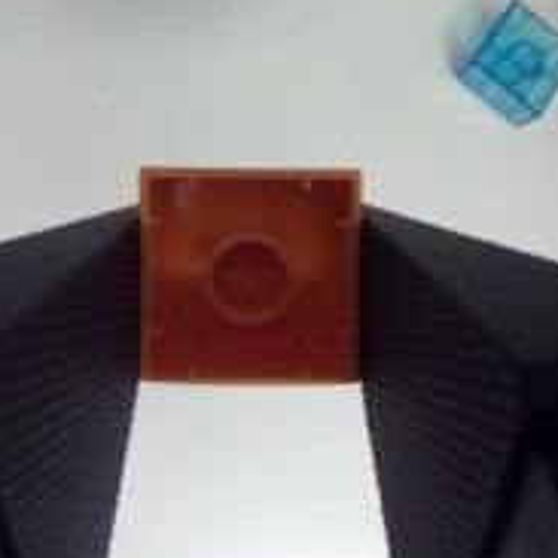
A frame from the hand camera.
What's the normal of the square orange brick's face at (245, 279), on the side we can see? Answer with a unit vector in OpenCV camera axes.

[0.03, 0.15, -0.99]

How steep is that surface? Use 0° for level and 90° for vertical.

8 degrees

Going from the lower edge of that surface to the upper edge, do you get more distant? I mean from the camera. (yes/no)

no

